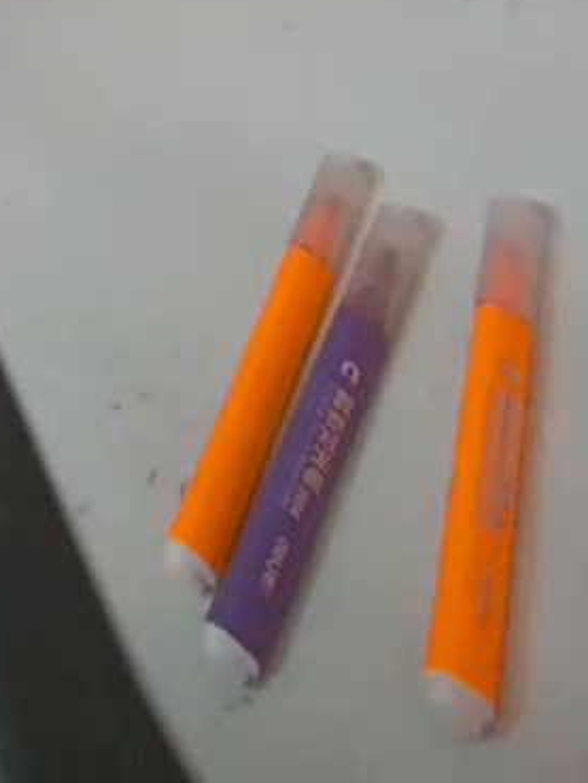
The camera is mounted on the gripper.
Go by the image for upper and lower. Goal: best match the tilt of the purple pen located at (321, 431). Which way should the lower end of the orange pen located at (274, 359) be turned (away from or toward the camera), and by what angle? Turn it 2° away from the camera.
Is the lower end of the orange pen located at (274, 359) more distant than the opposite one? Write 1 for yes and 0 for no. 0
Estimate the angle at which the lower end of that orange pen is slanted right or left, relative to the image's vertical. 22° left.
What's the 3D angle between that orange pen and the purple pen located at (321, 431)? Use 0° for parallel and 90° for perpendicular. 2°.
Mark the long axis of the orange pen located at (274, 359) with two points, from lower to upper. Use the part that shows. (185, 578) and (356, 156)
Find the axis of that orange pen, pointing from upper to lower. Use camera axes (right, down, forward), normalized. [-0.40, 0.78, -0.48]
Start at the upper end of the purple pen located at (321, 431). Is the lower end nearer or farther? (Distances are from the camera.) Nearer.
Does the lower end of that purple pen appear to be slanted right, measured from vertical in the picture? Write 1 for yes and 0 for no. 0
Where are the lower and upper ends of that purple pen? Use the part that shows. (224, 676) and (409, 206)
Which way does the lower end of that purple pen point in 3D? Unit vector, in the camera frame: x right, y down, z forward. [-0.43, 0.78, -0.45]
